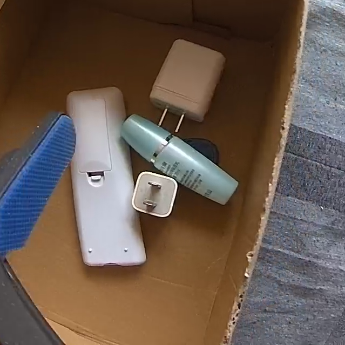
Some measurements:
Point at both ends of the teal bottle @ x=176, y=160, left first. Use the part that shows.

x=123, y=122 and x=231, y=196

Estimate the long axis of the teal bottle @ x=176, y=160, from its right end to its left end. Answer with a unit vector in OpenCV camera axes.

(-0.80, -0.57, 0.15)

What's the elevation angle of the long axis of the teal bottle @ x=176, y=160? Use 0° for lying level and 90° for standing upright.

2 degrees

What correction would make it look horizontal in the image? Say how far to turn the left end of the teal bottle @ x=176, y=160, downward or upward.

turn it down by 34 degrees

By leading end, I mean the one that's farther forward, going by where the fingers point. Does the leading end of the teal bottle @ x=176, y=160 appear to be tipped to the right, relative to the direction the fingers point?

no

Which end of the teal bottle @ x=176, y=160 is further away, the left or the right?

left

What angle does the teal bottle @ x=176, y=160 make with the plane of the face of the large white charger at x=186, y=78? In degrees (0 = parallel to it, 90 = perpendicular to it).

2 degrees

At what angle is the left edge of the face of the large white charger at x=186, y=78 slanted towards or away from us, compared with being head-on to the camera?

away by 3 degrees

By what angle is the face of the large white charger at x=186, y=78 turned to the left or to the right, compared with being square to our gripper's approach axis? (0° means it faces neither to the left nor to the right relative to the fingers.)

right by 1 degree

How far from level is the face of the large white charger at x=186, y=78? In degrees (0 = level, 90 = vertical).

1 degree

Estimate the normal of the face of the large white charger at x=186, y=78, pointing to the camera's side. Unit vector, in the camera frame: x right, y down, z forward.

(-0.10, -0.07, -0.99)

